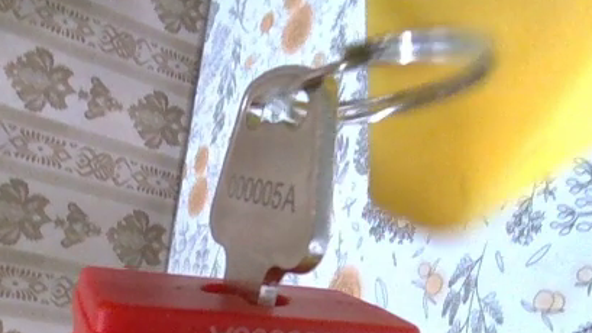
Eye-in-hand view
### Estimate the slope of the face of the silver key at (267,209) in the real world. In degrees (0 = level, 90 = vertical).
9 degrees.

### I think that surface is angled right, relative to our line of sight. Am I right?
No.

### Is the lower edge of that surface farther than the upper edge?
No.

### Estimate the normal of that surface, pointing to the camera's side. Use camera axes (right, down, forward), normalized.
[-0.65, -0.32, -0.69]

